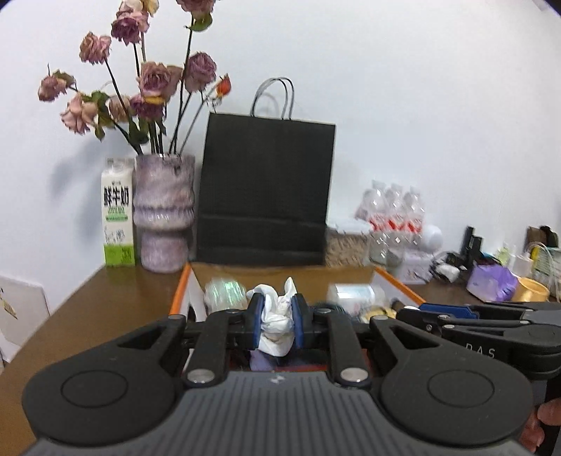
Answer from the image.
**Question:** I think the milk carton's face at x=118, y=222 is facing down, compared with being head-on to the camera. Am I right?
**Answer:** Yes.

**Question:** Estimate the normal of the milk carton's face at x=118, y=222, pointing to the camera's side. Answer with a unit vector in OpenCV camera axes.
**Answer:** x=0.39, y=0.23, z=-0.89

